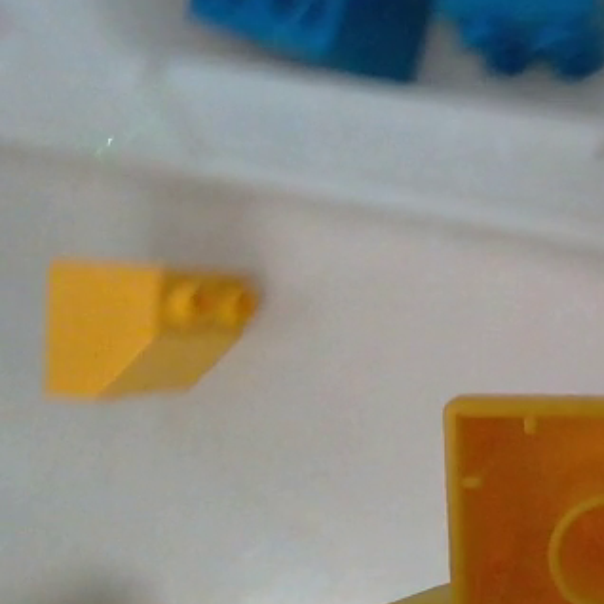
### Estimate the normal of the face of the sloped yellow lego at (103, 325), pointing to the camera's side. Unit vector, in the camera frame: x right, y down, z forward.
x=-0.52, y=-0.01, z=-0.85

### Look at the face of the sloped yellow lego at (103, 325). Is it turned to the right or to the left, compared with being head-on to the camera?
To the left.

